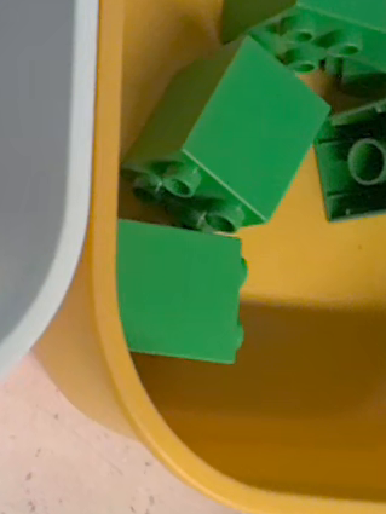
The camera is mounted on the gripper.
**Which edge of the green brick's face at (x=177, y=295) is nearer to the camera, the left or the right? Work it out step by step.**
Normal (right, down, forward): (0.56, -0.04, -0.83)
Result: Left.

